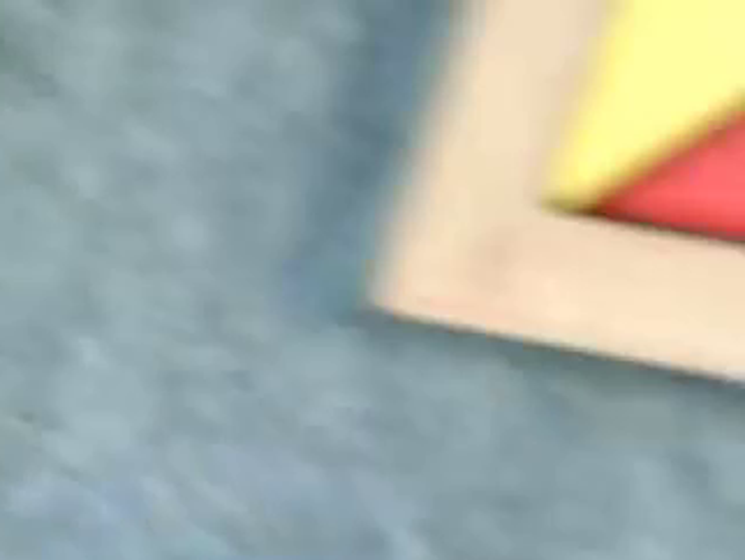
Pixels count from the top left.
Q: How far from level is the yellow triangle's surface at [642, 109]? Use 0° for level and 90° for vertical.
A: 7 degrees
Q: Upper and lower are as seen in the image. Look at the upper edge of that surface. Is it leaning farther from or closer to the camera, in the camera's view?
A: closer to the camera
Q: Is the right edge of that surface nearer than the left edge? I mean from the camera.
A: no
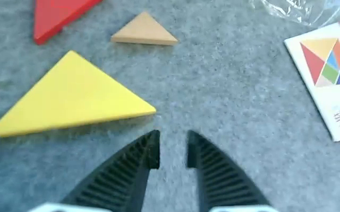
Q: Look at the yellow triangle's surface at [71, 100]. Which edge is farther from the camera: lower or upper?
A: the upper edge
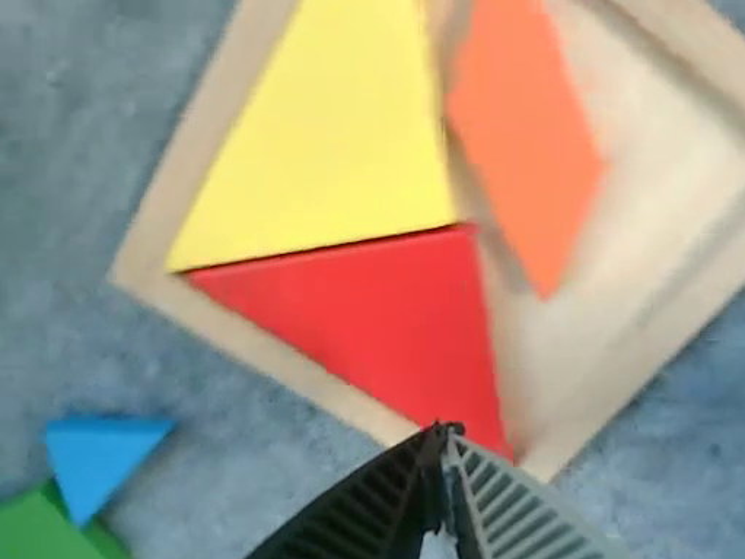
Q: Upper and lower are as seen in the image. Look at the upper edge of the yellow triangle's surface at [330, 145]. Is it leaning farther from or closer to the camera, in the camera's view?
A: closer to the camera
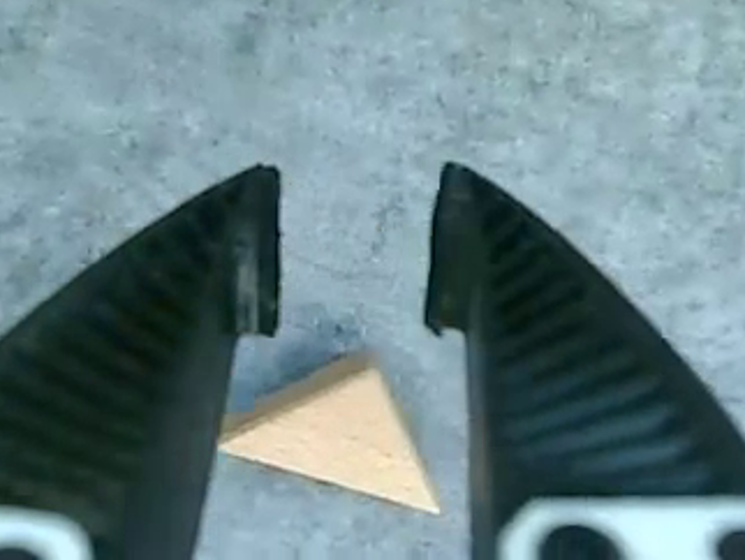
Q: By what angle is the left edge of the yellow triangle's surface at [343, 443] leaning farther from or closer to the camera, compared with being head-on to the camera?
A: 8 degrees closer to the camera
